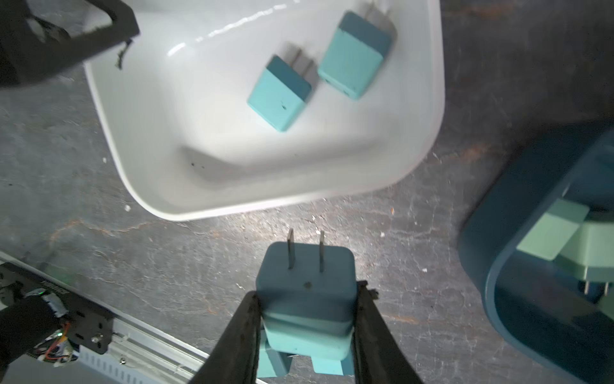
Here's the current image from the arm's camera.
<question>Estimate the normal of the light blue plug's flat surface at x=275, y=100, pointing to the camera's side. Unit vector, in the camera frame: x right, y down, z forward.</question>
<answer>[-0.12, 0.24, -0.96]</answer>
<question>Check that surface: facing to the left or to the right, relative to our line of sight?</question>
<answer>To the left.</answer>
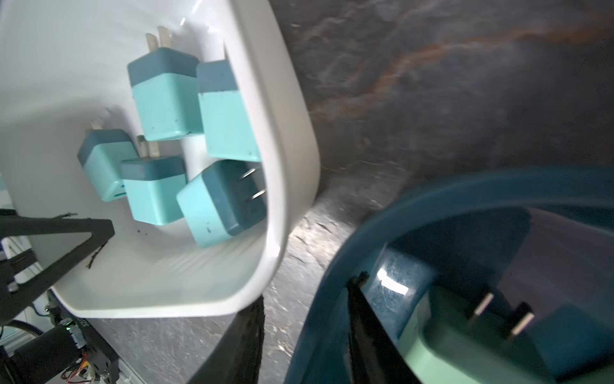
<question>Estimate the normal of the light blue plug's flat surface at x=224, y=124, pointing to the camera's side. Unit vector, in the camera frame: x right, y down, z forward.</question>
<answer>[-0.39, 0.28, -0.88]</answer>
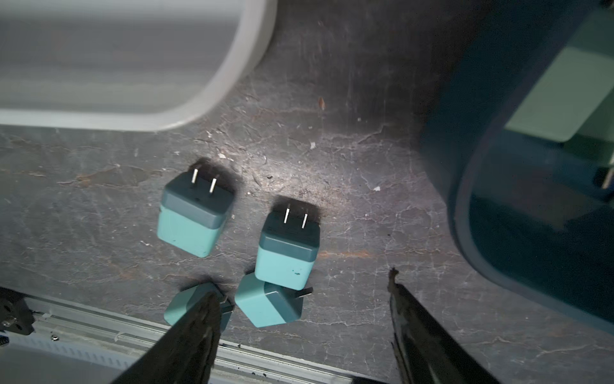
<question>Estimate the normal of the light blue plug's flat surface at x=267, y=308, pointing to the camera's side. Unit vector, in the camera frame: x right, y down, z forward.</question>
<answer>[-0.09, 0.47, -0.88]</answer>
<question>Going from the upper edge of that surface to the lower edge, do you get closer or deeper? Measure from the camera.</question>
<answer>Deeper.</answer>
